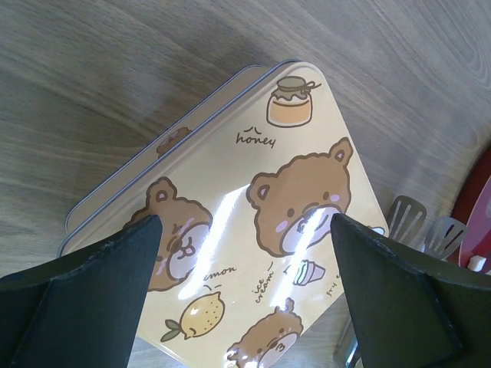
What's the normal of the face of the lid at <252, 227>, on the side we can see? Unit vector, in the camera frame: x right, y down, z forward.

[0.45, 0.32, -0.83]

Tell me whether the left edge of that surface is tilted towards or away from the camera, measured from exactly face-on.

towards the camera

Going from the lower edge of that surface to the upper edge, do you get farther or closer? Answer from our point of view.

closer

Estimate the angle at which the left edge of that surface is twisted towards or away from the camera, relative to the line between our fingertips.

towards the camera by 27 deg

